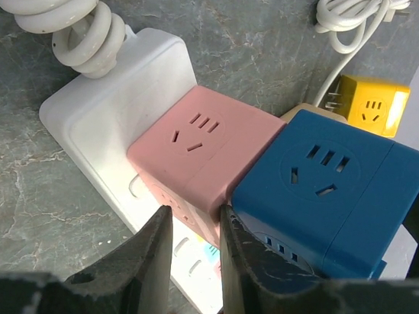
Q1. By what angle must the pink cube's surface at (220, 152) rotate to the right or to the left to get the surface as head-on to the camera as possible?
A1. Turn it 12° right

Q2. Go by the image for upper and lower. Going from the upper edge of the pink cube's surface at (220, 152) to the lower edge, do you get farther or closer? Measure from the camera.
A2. Closer

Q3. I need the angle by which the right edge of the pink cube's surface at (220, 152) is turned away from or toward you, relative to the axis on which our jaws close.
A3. 13° toward

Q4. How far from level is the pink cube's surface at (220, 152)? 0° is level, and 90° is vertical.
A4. 86°

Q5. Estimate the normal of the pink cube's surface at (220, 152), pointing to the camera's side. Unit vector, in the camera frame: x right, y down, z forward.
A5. x=-0.20, y=-0.58, z=-0.79

